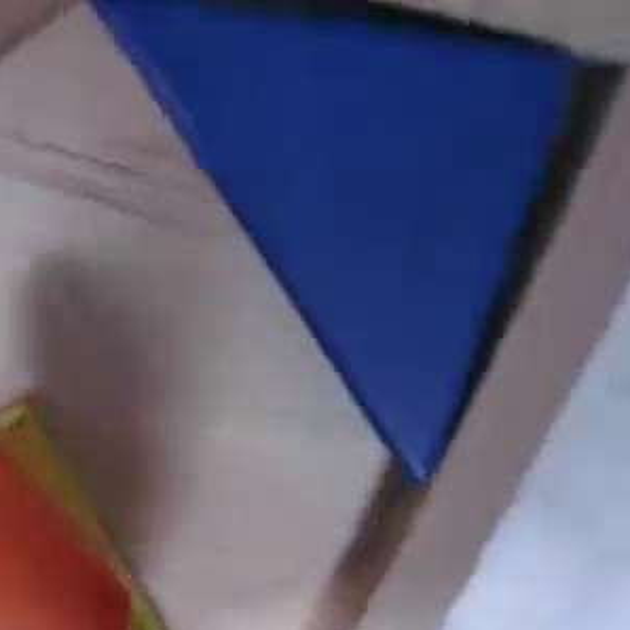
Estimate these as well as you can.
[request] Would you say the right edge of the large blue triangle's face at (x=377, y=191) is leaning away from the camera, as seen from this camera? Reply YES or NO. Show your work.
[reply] Normal (right, down, forward): (0.24, 0.26, -0.94)
Result: YES
